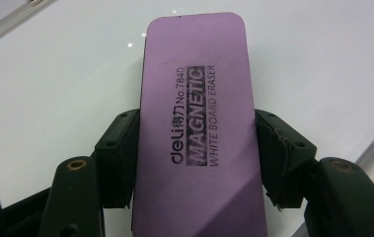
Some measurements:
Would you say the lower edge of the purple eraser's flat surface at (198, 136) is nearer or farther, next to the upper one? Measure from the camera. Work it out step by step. Normal (right, down, forward): [-0.03, -0.29, -0.96]
Result: nearer
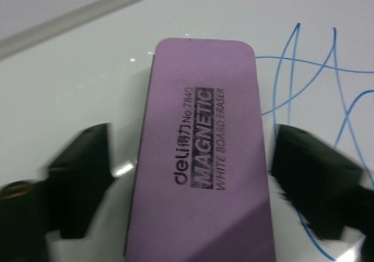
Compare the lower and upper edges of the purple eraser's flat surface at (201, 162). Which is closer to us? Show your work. Normal (right, down, forward): [0.07, -0.40, -0.91]
Result: lower
